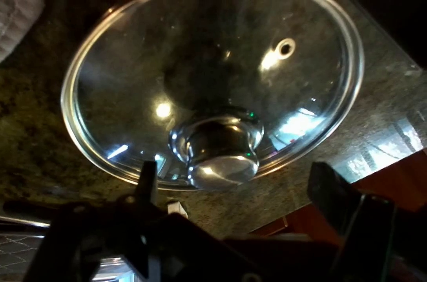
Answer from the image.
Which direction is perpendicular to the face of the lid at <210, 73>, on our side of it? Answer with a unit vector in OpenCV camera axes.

x=0.15, y=0.77, z=-0.62

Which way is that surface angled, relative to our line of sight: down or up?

Down

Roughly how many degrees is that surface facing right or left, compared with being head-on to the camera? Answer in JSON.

{"direction": "right", "degrees": 11}

